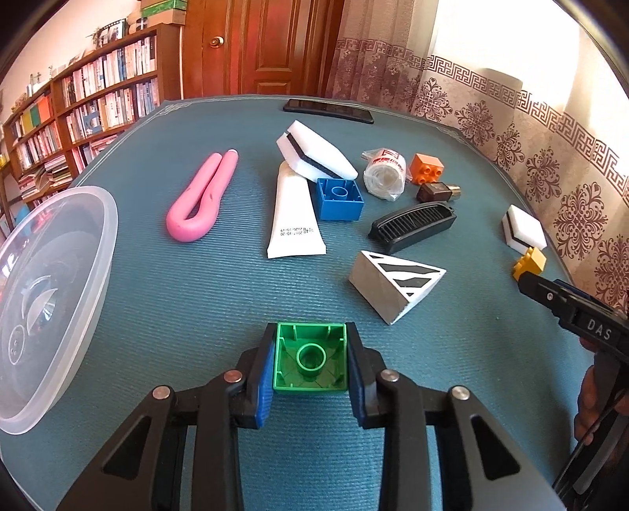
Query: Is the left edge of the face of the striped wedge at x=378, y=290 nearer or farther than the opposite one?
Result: farther
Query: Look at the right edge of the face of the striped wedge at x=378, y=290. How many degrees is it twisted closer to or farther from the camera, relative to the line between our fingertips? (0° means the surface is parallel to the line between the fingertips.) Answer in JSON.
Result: {"direction": "closer", "degrees": 55}
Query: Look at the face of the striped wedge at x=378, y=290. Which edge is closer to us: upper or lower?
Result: upper
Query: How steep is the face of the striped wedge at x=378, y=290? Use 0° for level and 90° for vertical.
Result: 88°
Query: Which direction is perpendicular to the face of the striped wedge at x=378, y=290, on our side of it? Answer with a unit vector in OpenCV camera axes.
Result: [-0.80, 0.36, -0.47]
